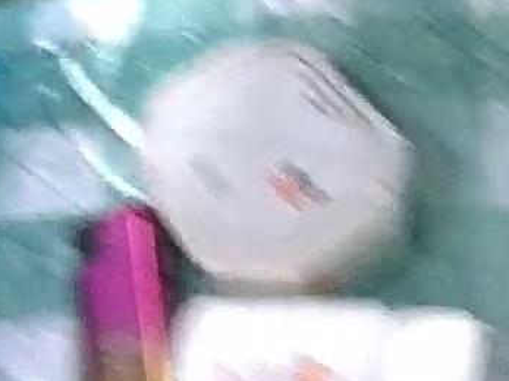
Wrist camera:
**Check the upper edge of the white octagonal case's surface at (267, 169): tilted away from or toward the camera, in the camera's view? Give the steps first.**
Normal (right, down, forward): (-0.26, -0.50, -0.82)
Result: Away

